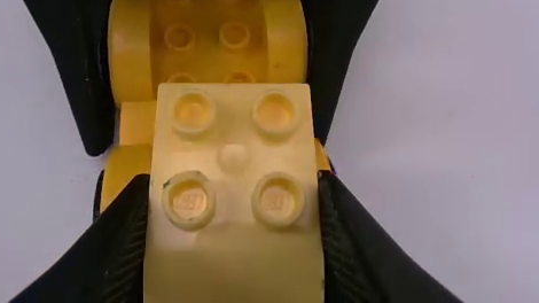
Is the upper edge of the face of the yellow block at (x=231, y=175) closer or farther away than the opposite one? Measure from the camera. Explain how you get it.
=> Normal (right, down, forward): (0.09, -0.22, -0.97)
Result: Farther away.
